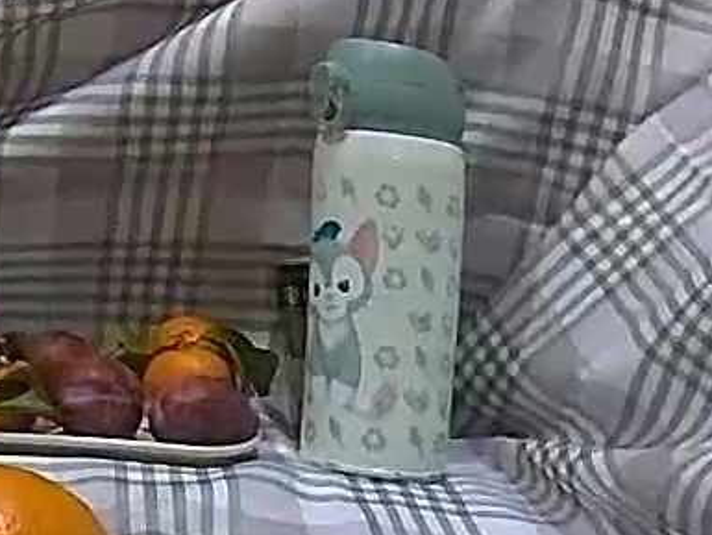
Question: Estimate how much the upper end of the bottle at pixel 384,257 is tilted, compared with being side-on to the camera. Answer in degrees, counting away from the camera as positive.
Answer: 2

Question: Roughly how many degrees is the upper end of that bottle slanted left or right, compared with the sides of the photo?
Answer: right by 4°

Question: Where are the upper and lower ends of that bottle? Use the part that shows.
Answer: 396,43 and 365,474

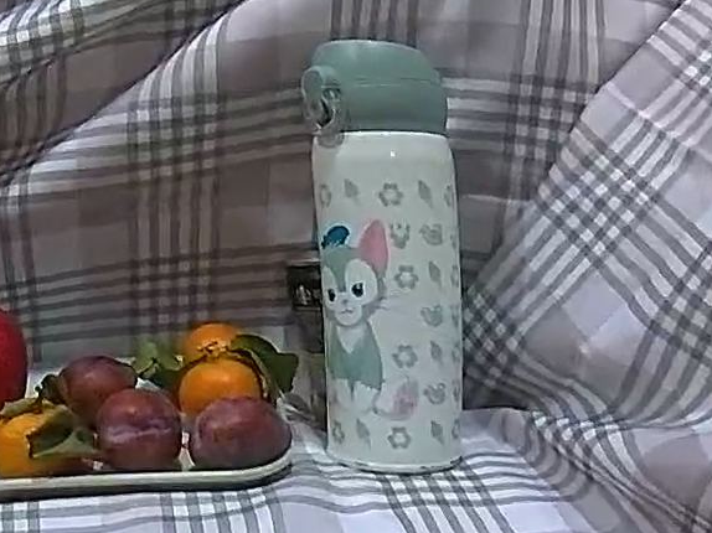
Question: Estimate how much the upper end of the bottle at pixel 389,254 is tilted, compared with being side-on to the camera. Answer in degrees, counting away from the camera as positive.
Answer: -2

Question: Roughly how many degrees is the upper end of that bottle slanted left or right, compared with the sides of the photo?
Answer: left by 2°

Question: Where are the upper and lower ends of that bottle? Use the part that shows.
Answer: 374,38 and 390,472

